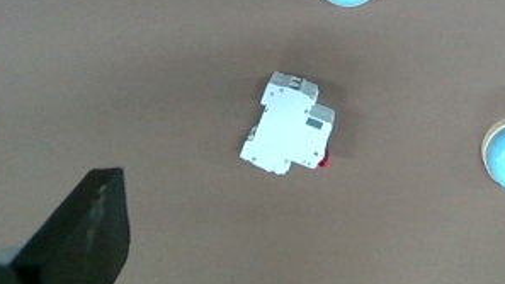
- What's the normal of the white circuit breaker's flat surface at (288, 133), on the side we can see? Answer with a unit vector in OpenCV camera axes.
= (-0.17, 0.37, -0.91)
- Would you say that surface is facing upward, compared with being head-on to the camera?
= Nope.
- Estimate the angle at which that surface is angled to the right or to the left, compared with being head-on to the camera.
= Left by 8 degrees.
